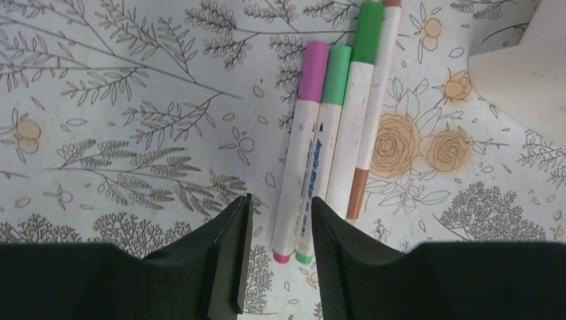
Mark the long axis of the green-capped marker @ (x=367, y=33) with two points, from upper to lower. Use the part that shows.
(x=373, y=2) and (x=362, y=62)

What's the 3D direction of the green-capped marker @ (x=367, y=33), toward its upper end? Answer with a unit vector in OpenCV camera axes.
x=0.15, y=-0.98, z=-0.14

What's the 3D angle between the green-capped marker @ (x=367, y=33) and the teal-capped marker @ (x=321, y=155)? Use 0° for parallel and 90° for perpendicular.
3°

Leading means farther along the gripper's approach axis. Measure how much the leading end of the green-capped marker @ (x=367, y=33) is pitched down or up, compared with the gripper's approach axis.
49° up

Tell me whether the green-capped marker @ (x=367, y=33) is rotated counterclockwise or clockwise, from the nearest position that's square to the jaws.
clockwise

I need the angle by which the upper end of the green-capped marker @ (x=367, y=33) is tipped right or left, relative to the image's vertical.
10° right

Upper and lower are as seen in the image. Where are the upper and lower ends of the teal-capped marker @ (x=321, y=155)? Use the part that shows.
(x=345, y=45) and (x=298, y=262)

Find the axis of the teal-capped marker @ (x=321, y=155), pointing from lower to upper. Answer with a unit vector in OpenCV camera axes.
x=0.19, y=-0.97, z=-0.17

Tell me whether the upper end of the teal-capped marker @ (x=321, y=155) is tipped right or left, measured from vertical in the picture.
right

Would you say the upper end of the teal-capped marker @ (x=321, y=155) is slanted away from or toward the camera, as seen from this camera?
toward

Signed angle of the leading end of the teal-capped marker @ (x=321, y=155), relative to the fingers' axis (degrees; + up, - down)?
51

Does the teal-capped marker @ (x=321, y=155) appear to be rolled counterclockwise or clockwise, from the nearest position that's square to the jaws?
clockwise

